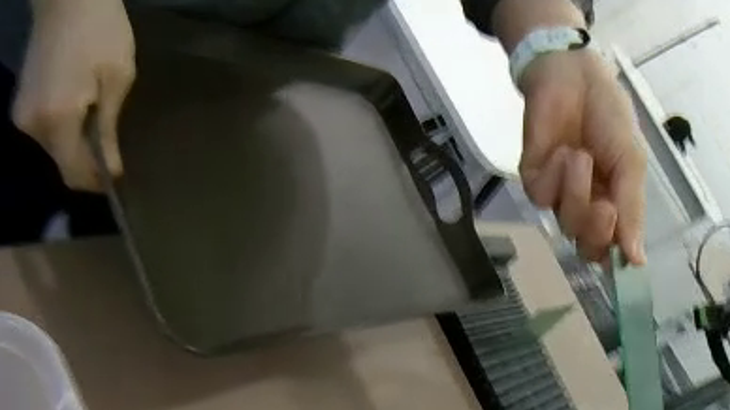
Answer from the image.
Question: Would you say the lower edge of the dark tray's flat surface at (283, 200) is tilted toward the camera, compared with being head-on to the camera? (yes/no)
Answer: yes

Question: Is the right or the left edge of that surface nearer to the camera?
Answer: the left edge

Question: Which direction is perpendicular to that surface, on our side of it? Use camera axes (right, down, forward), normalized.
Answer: (0.65, -0.58, -0.50)

